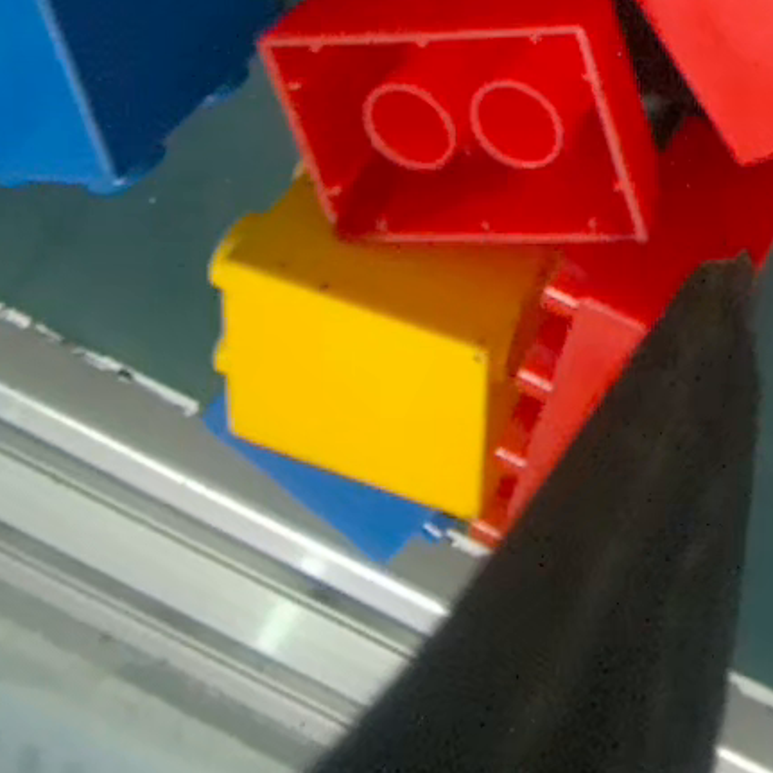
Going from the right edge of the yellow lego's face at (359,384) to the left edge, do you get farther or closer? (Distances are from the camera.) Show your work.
Normal (right, down, forward): [-0.50, 0.67, -0.55]
Result: farther
